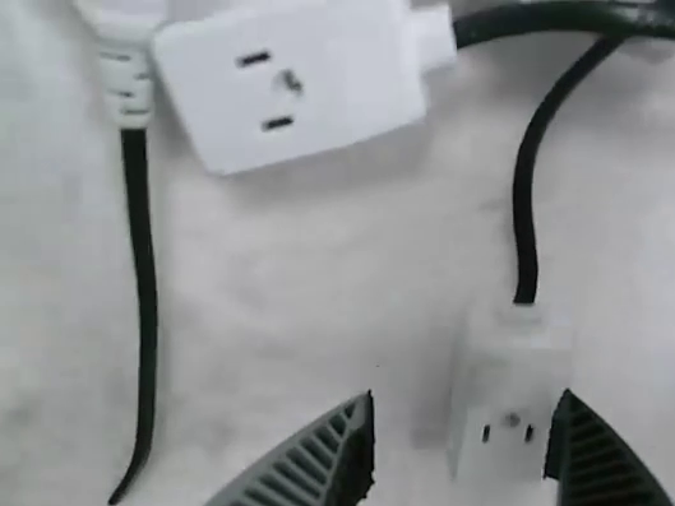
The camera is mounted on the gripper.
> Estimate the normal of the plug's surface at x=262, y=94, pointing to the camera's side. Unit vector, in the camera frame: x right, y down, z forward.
x=-0.06, y=0.52, z=-0.85
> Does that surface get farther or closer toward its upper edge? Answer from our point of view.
Closer.
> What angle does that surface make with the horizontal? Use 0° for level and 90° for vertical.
4°.
